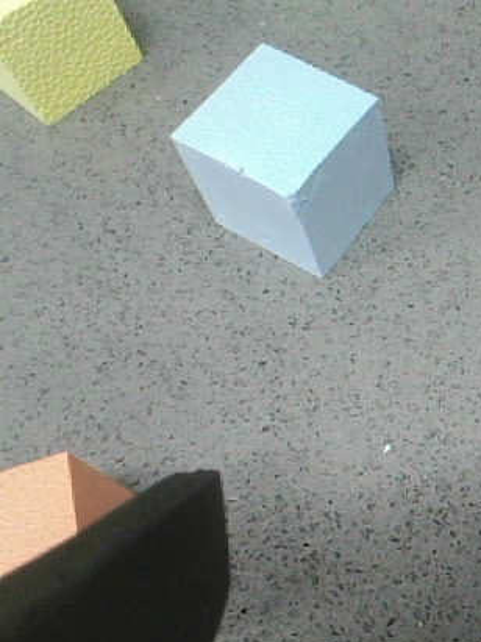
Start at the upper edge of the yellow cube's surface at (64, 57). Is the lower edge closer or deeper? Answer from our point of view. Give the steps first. Normal (right, down, forward): x=0.65, y=0.56, z=-0.51
Result: Deeper
